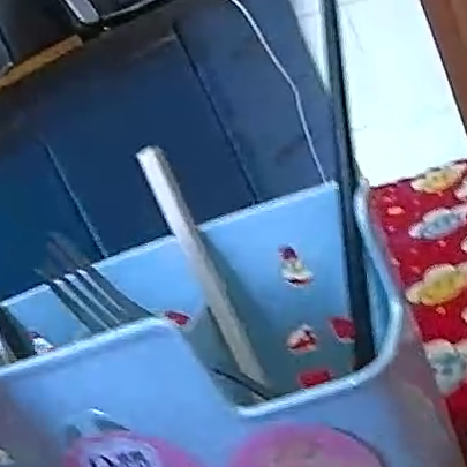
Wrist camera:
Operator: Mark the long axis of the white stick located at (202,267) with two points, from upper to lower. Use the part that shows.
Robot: (147,147) and (260,387)
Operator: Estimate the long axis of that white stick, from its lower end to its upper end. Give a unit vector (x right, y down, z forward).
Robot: (-0.43, -0.90, 0.06)
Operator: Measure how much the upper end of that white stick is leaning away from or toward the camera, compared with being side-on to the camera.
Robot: 2 degrees away from the camera.
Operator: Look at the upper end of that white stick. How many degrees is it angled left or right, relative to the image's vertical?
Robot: 25 degrees left.
